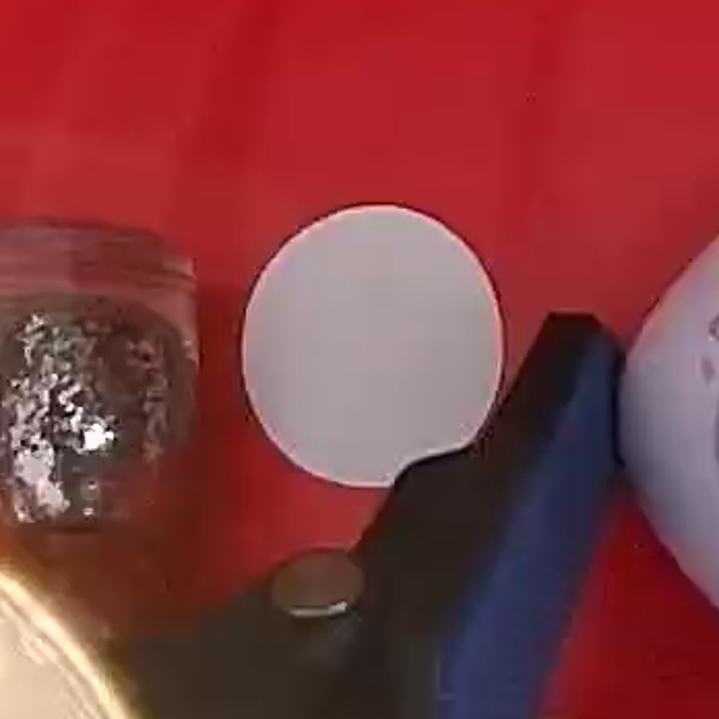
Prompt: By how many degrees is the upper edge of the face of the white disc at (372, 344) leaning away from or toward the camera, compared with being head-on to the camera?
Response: Away from the camera by 11 degrees

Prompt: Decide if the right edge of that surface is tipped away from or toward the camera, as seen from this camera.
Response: Toward the camera

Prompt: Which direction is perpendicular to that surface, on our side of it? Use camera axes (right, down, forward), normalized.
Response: x=-0.39, y=-0.17, z=-0.91

